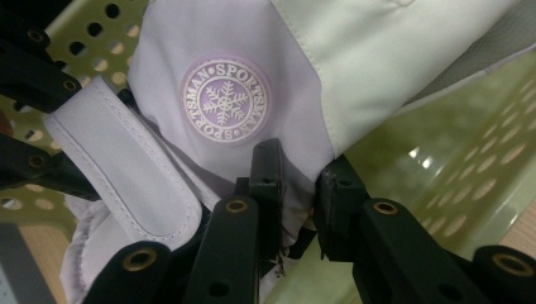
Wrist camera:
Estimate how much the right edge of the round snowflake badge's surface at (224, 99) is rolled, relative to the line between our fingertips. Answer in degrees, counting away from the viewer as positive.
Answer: -4
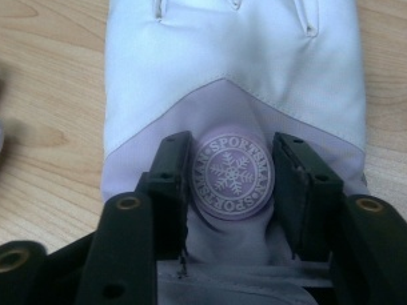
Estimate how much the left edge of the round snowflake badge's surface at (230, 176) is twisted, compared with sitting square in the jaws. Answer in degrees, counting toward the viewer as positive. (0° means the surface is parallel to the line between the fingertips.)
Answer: 0
